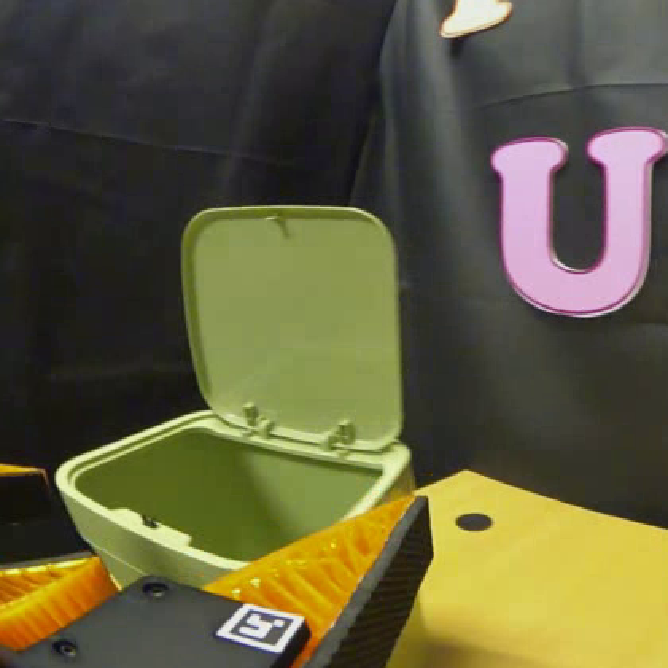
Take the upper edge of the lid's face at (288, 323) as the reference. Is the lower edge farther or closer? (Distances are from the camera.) farther
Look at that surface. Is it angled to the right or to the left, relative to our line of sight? left
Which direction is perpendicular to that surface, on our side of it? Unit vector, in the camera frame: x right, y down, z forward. [-0.47, 0.28, -0.84]
